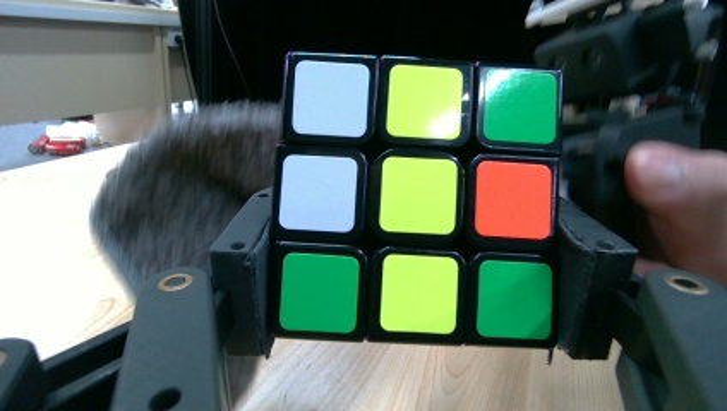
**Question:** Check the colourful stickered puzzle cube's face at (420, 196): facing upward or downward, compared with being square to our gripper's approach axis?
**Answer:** Up.

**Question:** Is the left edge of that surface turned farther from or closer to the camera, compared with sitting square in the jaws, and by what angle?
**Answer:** Farther by 2°.

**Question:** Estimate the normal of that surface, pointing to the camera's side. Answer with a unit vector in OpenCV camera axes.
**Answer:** [-0.03, 0.02, -1.00]

